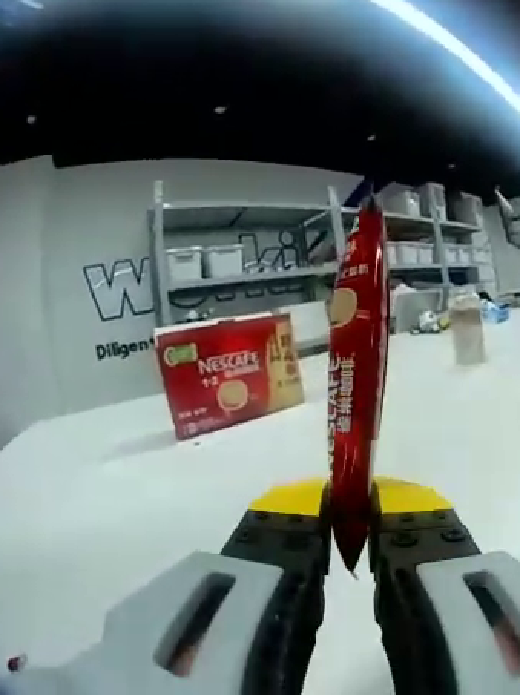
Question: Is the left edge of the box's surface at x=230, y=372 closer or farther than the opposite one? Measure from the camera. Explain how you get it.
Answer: Normal (right, down, forward): [0.40, 0.02, -0.92]
Result: Closer

